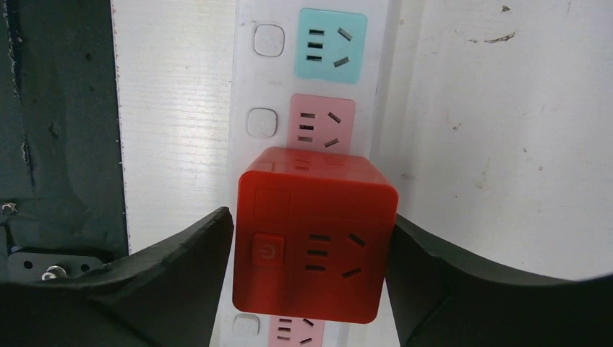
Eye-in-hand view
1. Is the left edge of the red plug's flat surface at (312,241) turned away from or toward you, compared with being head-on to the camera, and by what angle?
2° toward
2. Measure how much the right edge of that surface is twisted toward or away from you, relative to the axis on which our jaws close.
1° away
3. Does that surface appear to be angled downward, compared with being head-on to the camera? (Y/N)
Y
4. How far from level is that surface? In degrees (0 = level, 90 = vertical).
2°
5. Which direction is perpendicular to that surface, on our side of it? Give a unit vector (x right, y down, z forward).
[0.01, 0.19, -0.98]
